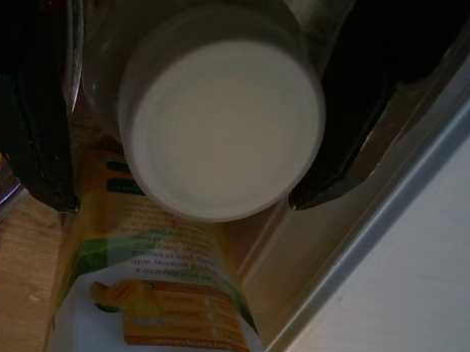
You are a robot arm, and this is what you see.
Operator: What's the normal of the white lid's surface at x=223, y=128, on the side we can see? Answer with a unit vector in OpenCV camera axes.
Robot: x=0.27, y=0.48, z=-0.84
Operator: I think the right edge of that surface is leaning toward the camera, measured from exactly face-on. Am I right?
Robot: no
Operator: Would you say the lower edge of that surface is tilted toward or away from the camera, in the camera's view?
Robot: away from the camera
